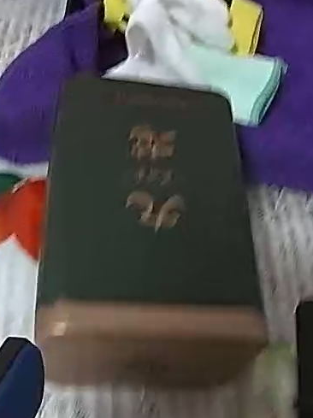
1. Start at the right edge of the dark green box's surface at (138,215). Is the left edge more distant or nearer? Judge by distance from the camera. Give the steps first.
Normal (right, down, forward): [0.18, -0.56, -0.81]
Result: nearer
